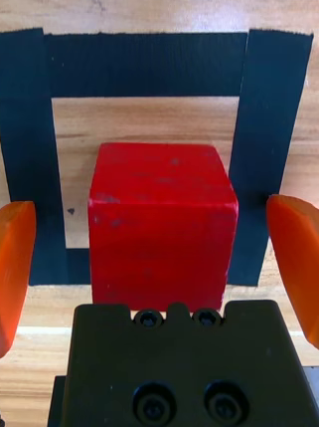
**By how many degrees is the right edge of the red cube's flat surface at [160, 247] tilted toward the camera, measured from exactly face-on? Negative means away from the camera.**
-3

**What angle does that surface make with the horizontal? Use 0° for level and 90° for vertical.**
1 deg

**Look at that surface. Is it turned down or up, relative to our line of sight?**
down

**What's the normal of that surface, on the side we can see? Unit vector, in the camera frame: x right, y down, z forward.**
x=0.05, y=0.55, z=-0.83

